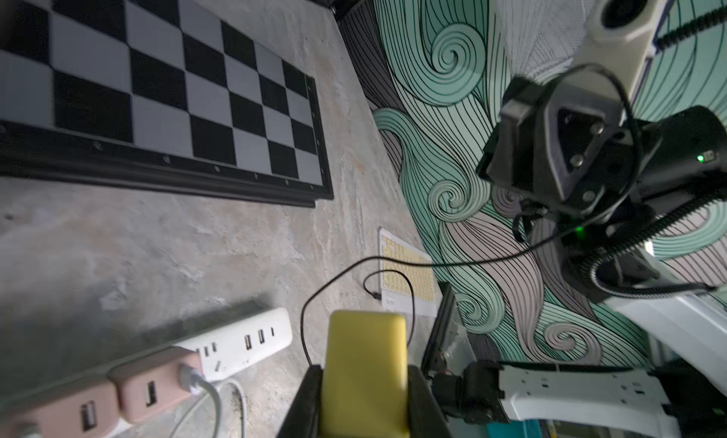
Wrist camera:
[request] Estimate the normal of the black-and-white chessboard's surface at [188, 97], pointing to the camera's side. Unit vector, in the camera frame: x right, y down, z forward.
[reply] (0.79, -0.26, -0.56)
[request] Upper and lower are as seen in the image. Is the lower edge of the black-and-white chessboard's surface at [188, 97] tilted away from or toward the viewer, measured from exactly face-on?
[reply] Toward the viewer
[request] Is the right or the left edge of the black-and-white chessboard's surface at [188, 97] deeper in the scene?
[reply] The right edge
